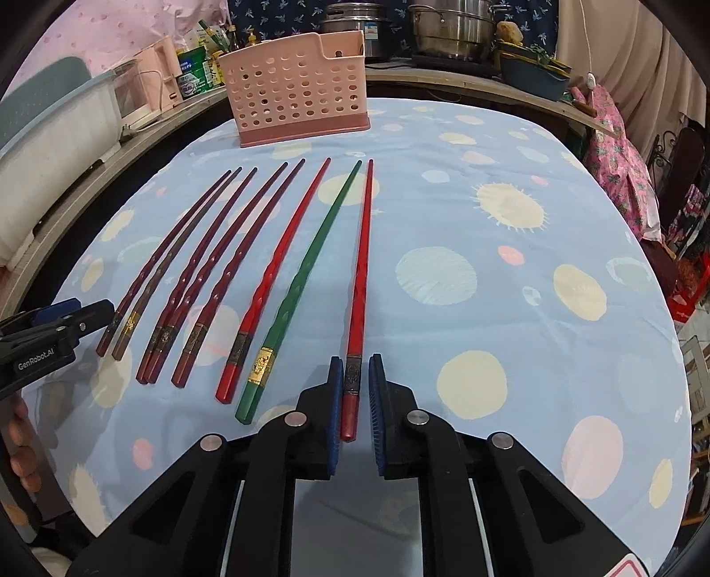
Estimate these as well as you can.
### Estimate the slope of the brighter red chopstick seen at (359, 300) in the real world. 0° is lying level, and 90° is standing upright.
0°

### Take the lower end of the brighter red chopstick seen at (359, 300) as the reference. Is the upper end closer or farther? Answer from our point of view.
Farther

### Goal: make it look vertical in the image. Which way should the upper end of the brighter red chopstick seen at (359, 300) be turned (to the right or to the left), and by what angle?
Turn it left by 5°

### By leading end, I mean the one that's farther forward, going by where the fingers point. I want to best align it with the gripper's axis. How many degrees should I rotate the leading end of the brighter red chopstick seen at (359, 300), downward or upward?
Turn it down by 39°

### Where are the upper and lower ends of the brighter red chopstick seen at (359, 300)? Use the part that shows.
(371, 159) and (346, 441)

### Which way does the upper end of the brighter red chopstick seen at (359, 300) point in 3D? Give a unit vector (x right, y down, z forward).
x=0.08, y=-0.79, z=0.61

